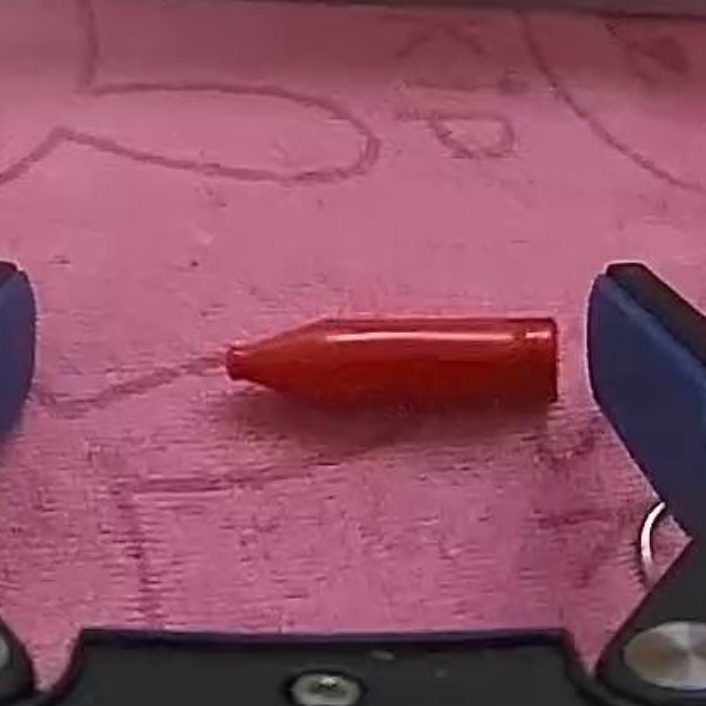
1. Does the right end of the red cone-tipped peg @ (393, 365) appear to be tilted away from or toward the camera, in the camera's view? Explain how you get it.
Ends: right (561, 365); left (224, 361)
Axis, left to right (right, down, forward): x=0.98, y=0.02, z=0.17
Result: Away from the camera.
